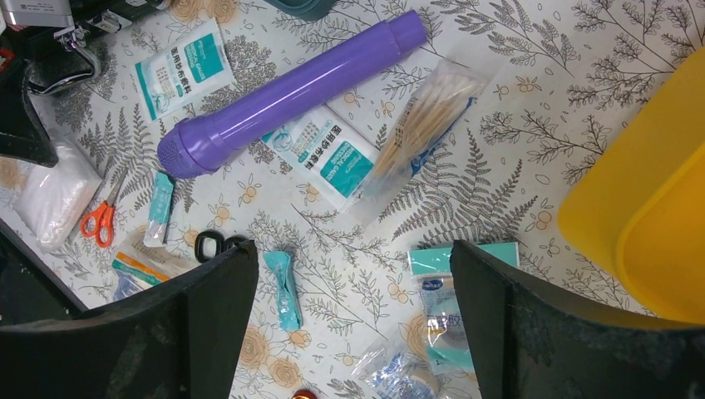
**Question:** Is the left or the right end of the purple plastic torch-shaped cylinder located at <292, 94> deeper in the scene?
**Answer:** The left end.

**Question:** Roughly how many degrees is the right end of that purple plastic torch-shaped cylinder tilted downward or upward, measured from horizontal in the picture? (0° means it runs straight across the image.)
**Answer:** 29 degrees upward.

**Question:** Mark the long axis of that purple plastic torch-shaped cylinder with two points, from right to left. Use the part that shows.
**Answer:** <421, 24> and <162, 165>

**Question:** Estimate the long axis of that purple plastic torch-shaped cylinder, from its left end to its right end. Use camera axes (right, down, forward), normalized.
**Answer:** x=0.89, y=-0.40, z=-0.23

